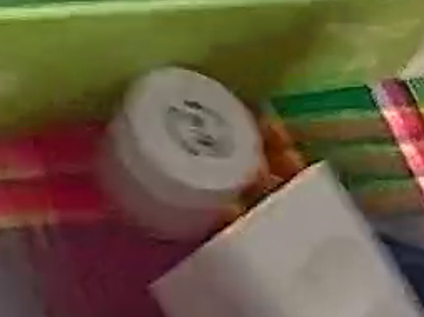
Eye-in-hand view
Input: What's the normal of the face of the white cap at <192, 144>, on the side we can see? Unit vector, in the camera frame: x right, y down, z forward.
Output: (0.49, -0.49, -0.72)
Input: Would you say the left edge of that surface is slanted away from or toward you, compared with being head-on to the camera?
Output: Toward.
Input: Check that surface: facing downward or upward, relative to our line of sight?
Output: Up.
